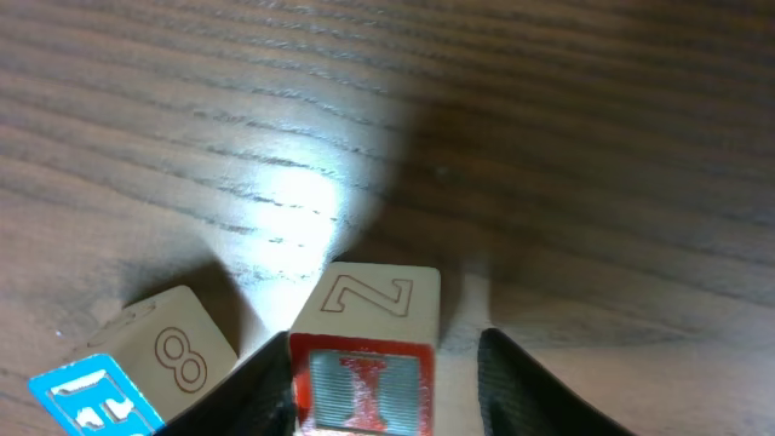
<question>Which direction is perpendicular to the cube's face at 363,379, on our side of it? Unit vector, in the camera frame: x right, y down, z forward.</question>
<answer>(-0.14, 0.28, -0.95)</answer>
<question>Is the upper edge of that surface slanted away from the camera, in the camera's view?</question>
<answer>nope</answer>
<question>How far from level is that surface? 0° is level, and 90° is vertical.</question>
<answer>5°</answer>
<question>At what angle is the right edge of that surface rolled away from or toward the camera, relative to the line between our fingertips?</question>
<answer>toward by 8°</answer>
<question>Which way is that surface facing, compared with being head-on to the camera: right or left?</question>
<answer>left</answer>
